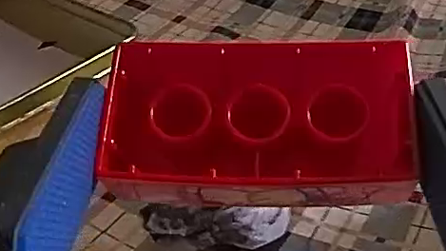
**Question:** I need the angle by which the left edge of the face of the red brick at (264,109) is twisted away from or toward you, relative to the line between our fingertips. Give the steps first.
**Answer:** Normal (right, down, forward): x=-0.12, y=-0.30, z=-0.95
Line between the fingertips: x=1.00, y=0.01, z=-0.05
Result: 4 deg away from me

